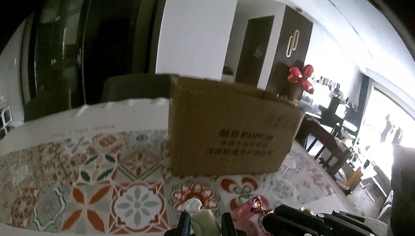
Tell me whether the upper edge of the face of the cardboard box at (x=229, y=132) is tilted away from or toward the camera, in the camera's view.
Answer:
toward the camera
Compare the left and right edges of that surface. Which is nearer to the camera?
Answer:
the left edge
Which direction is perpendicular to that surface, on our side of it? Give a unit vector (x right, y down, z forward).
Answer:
(0.22, 0.41, -0.88)
